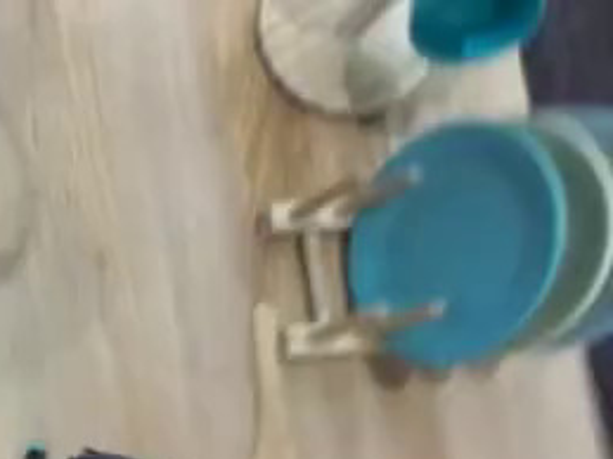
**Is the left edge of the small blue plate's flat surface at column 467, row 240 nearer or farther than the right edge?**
Farther

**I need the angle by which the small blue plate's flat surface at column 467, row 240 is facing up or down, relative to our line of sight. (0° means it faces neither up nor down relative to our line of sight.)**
Up by 5 deg

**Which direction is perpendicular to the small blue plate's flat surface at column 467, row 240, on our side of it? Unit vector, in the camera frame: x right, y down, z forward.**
[-0.78, -0.06, -0.63]

